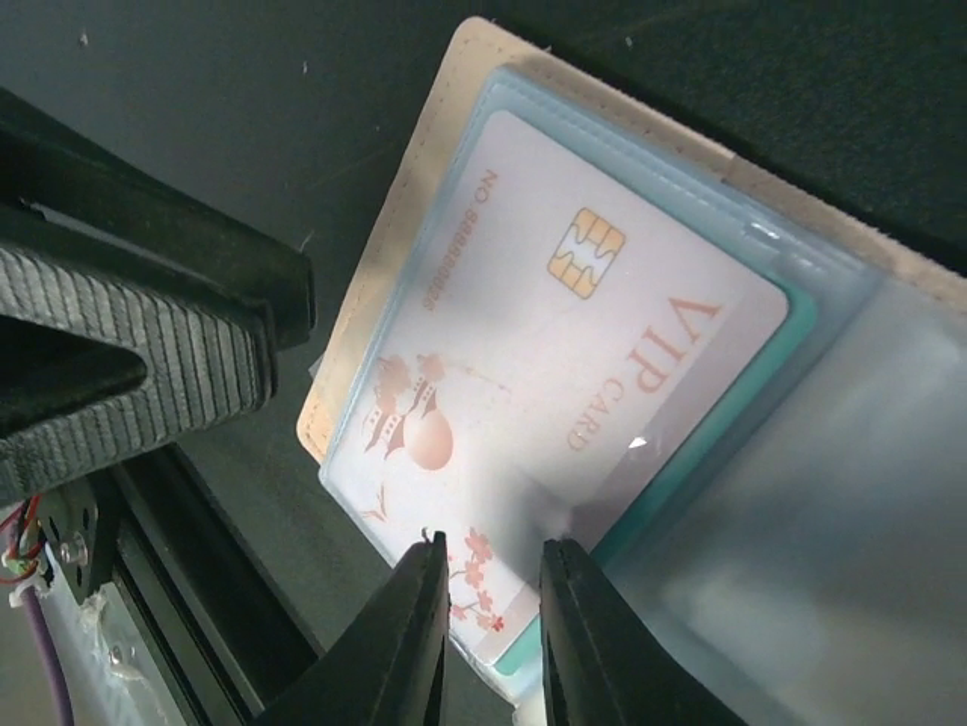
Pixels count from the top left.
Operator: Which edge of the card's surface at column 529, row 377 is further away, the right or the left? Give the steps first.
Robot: Normal (right, down, forward): (-0.62, 0.09, -0.78)
Result: left
